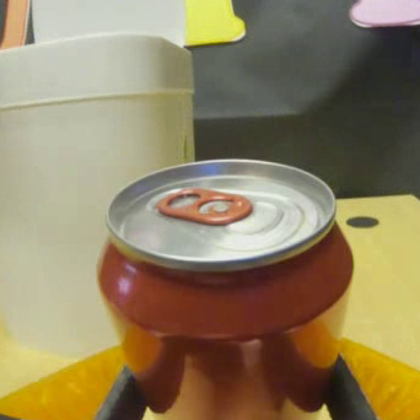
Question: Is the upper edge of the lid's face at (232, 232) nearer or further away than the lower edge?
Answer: further away

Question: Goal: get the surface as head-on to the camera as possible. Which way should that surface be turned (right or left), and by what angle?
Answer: turn it right by 6°

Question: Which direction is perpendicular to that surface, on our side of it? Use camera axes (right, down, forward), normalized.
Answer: (-0.09, -0.84, -0.53)

